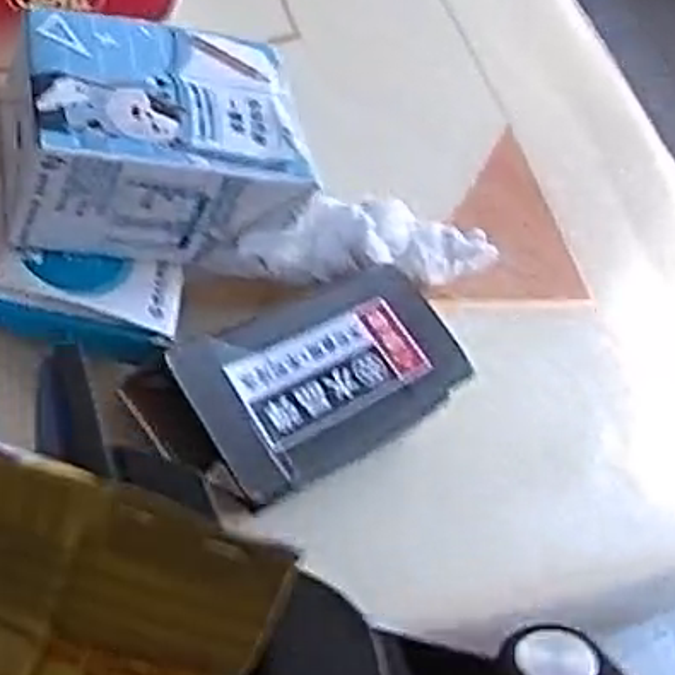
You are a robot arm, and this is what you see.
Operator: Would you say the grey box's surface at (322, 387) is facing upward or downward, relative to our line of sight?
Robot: Up.
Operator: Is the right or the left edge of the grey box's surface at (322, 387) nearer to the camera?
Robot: Left.
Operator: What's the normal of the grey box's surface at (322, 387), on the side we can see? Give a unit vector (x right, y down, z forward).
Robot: [0.46, -0.52, -0.72]
